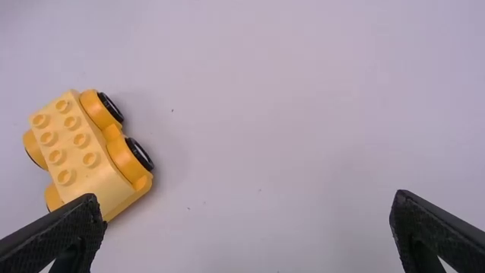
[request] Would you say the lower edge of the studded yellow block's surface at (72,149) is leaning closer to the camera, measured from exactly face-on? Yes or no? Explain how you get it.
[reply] Normal (right, down, forward): x=-0.11, y=-0.40, z=-0.91
Result: yes
